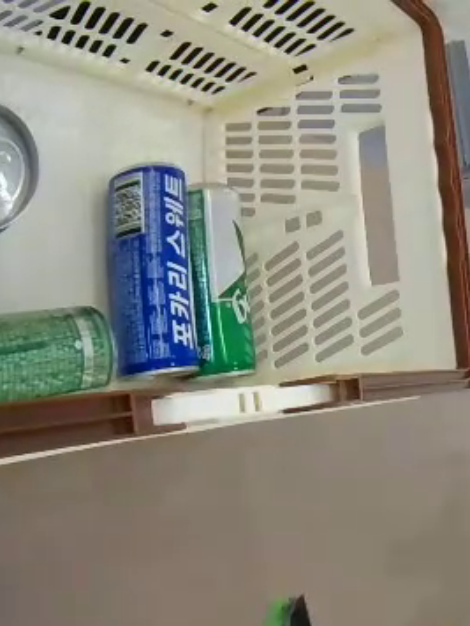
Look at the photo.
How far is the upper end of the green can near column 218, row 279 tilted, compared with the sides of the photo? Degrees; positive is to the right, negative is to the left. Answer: -4
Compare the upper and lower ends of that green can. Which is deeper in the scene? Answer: upper
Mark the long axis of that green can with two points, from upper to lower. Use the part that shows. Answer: column 214, row 183 and column 226, row 375
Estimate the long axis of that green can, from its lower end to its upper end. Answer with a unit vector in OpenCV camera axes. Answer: x=-0.09, y=-0.99, z=0.13
